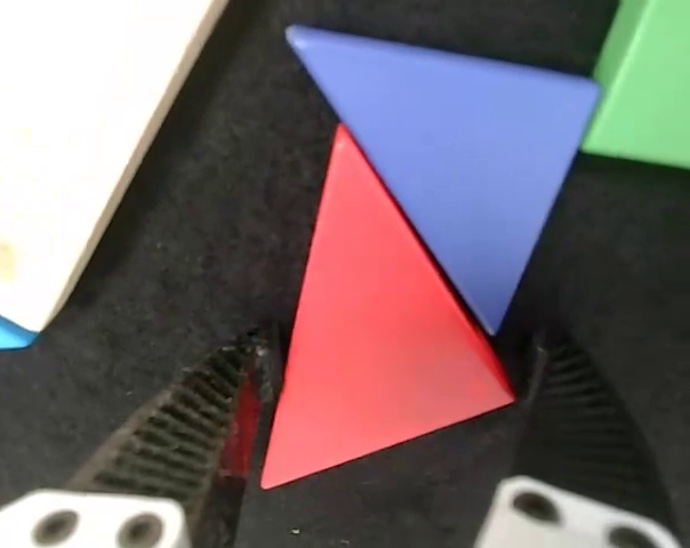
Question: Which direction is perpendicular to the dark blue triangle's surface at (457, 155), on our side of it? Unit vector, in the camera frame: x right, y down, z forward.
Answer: [-0.04, 0.53, -0.85]

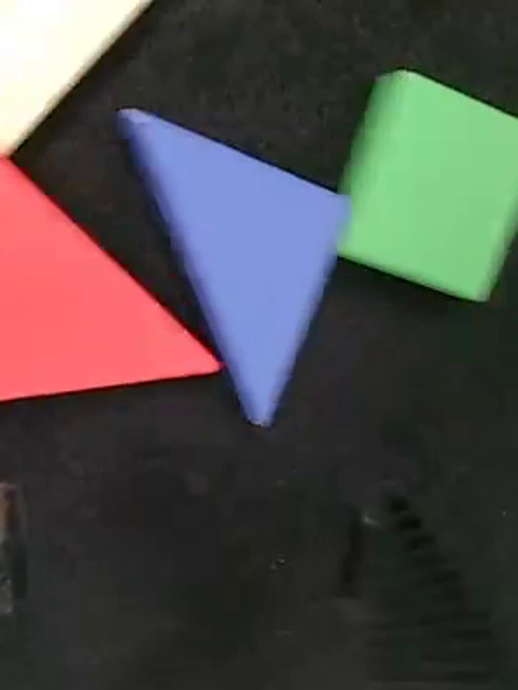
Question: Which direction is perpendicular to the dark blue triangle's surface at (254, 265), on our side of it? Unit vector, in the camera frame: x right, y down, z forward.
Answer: [0.40, 0.21, -0.89]

